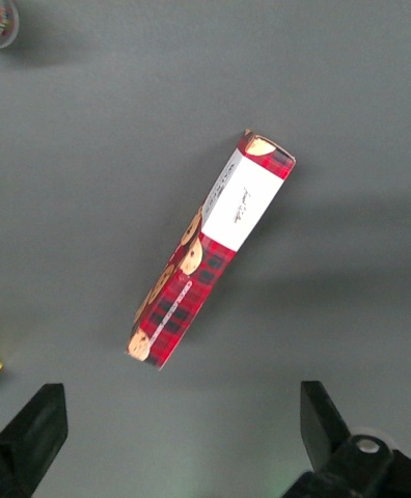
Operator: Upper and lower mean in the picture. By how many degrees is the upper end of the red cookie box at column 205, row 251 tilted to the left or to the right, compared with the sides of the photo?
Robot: Right by 32°
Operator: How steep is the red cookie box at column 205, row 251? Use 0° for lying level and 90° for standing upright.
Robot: 1°
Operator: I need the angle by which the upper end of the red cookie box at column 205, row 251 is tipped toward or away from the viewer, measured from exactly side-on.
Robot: Toward by 15°
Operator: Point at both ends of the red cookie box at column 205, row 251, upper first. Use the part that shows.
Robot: column 274, row 143 and column 137, row 358
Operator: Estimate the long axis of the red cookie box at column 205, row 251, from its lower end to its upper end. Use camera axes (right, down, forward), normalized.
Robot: [0.52, -0.82, -0.23]
